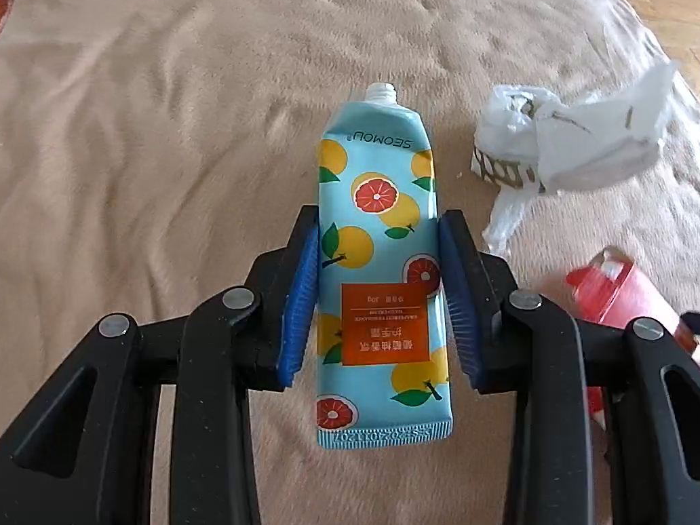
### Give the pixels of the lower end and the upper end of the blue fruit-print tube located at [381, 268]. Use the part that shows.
[387, 449] and [374, 83]

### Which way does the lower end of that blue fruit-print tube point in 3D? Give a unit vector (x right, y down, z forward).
(0.01, 1.00, -0.09)

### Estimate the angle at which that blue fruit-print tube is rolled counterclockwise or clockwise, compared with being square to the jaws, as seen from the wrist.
counterclockwise by 2°

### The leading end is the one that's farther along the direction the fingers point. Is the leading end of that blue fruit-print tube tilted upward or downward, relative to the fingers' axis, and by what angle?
upward by 49°

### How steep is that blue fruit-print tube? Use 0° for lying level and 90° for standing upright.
10°

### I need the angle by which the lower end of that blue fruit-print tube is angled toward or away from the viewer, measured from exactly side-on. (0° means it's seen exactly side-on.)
toward the viewer by 6°

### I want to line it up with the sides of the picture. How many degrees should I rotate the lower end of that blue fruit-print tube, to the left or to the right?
turn it to the left by 2°

